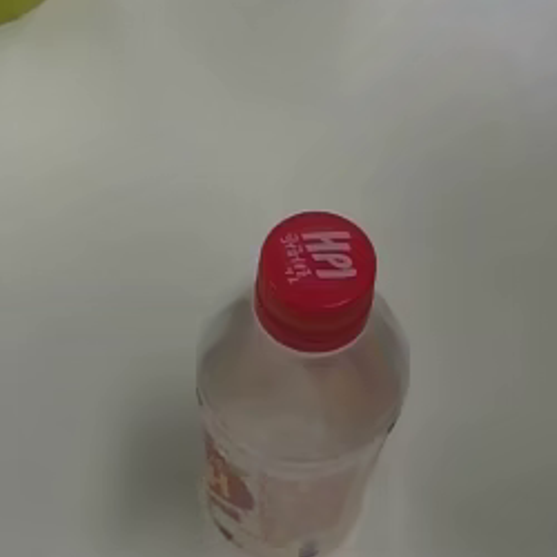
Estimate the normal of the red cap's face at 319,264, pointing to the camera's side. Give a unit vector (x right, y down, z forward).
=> (0.03, -0.47, -0.88)
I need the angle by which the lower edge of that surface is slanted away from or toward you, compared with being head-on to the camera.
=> toward by 29°
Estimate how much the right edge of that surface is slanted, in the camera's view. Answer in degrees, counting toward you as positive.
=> -5
